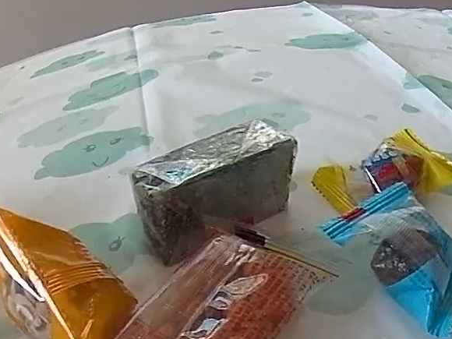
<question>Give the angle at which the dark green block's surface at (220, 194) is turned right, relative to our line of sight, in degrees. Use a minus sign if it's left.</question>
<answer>35</answer>
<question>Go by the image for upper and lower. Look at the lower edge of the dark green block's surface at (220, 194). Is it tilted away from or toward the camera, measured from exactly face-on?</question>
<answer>away</answer>
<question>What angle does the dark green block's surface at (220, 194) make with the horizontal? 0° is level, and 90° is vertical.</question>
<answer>88 deg</answer>
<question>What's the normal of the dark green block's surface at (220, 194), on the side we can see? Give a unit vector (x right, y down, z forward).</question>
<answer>(0.52, 0.40, -0.76)</answer>
